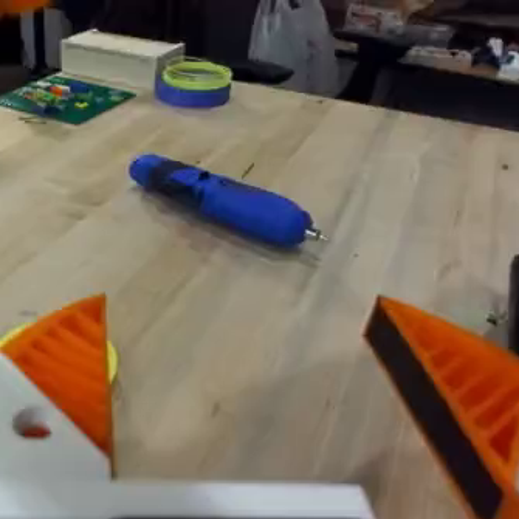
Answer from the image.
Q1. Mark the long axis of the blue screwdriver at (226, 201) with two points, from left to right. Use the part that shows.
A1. (131, 162) and (325, 241)

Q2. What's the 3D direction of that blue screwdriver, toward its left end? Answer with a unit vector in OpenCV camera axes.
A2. x=-0.83, y=-0.40, z=0.38

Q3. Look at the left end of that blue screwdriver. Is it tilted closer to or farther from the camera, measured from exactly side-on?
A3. farther from the camera

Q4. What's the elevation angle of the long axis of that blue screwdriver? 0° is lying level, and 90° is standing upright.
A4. 1°

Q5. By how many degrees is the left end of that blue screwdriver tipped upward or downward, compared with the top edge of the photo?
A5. 22° upward

